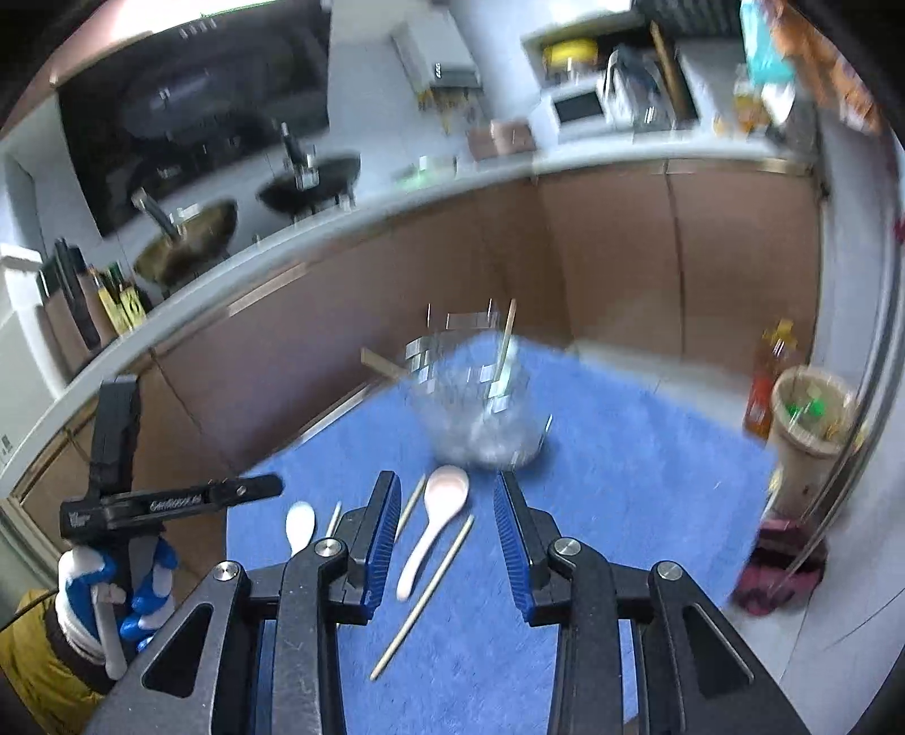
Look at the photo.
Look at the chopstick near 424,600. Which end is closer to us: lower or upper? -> The lower end
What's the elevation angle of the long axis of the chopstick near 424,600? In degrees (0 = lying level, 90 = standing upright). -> 1°
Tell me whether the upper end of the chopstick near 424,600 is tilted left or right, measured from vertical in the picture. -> Right
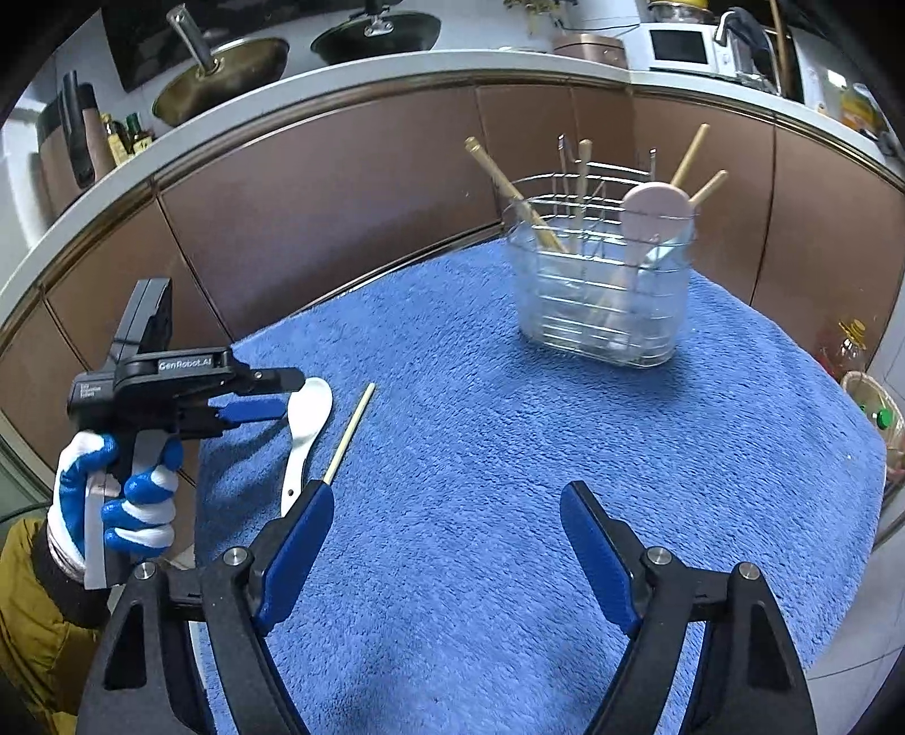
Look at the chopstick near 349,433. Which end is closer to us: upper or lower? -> The lower end
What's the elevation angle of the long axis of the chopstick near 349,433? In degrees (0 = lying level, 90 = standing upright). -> 1°
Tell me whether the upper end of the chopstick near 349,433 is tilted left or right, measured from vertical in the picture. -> Right
